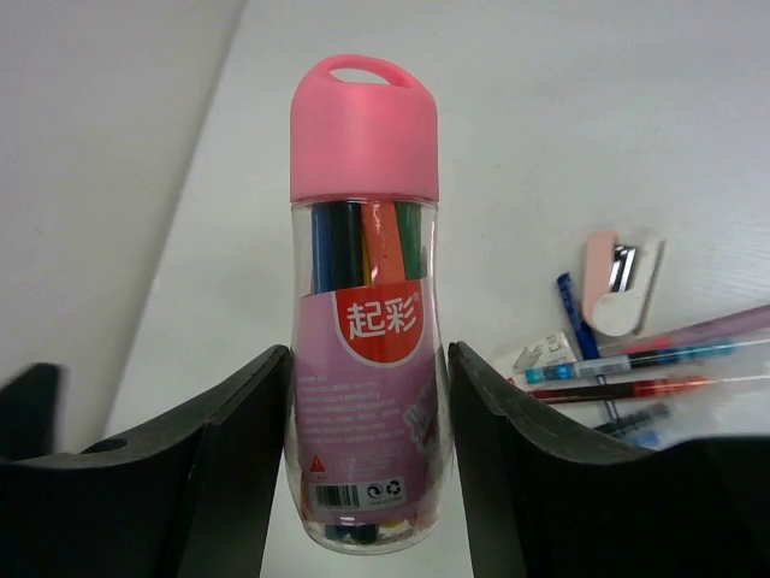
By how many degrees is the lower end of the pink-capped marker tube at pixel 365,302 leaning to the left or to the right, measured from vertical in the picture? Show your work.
Ends: lower 367,553; upper 363,56
Result: 0°
